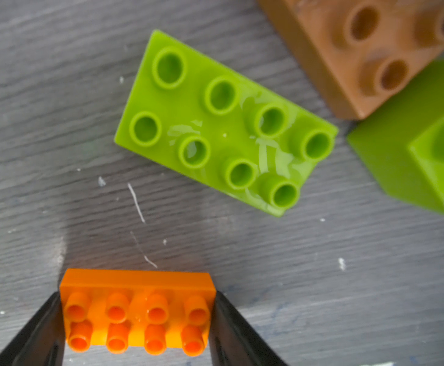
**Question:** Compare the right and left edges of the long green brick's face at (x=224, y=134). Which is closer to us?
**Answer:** The left edge.

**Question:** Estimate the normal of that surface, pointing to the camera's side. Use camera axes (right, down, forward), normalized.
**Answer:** (0.30, 0.30, -0.90)

